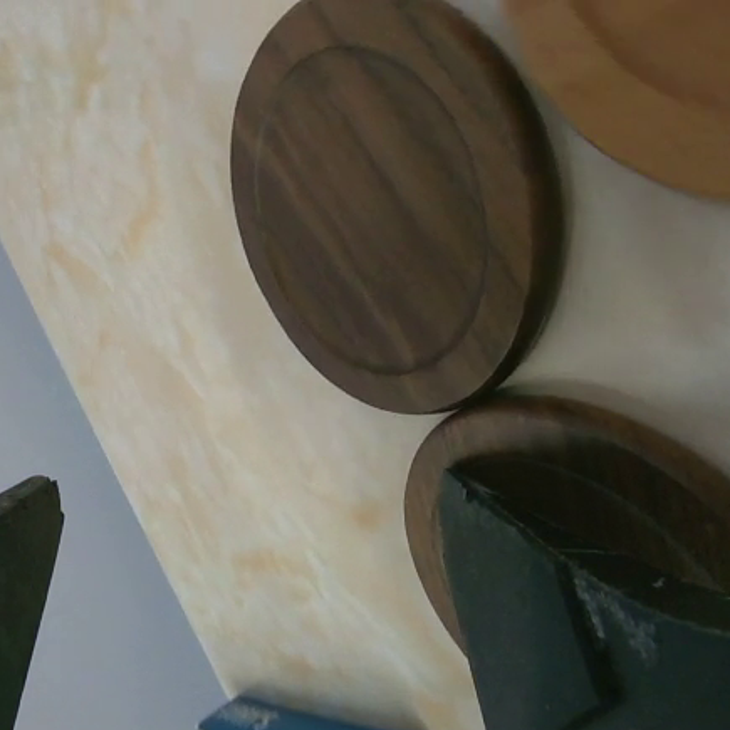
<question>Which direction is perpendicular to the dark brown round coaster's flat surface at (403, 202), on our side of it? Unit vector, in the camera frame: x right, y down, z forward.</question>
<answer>[-0.70, 0.35, -0.63]</answer>
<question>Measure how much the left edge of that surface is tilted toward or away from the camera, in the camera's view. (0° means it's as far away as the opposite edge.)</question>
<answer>Away by 42°.</answer>
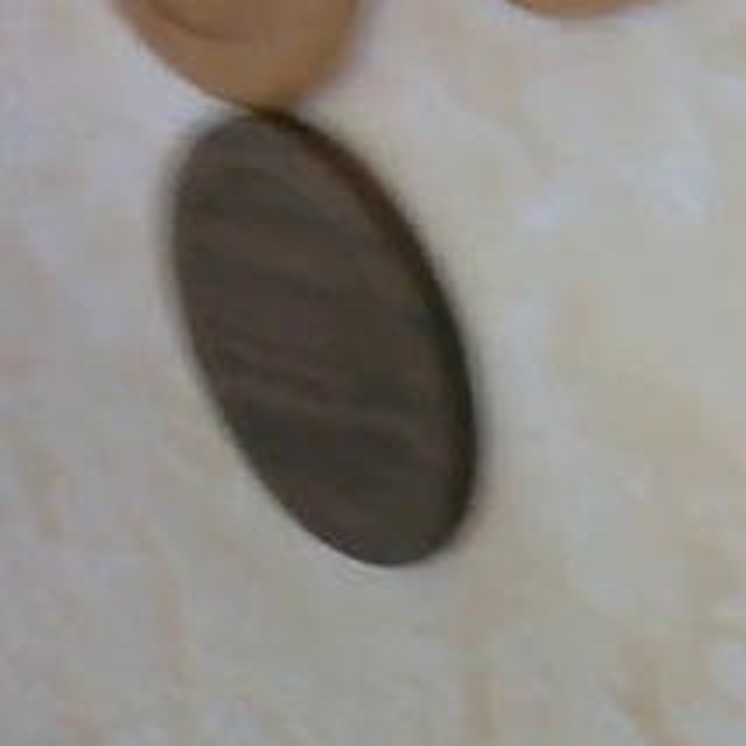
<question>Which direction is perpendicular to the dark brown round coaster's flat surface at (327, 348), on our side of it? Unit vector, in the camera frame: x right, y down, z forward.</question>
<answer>[-0.82, 0.22, -0.53]</answer>
